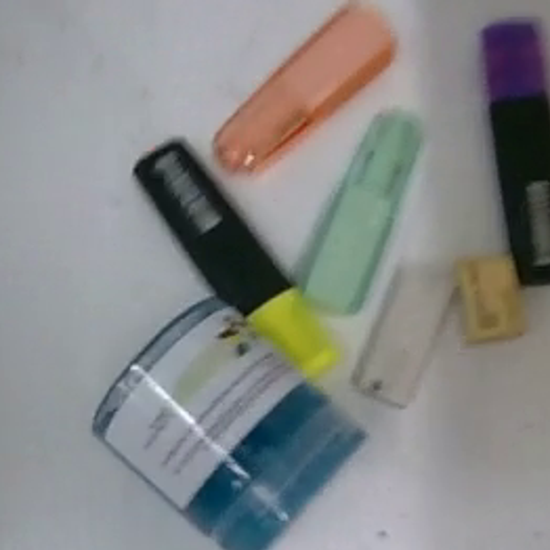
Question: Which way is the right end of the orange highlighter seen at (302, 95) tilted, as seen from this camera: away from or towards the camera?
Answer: away

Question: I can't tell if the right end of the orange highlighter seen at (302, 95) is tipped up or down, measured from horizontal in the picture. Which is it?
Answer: up

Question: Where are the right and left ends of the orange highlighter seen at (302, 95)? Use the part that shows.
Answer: (387, 24) and (221, 163)

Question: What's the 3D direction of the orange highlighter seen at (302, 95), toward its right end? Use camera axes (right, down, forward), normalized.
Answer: (0.75, -0.63, 0.18)

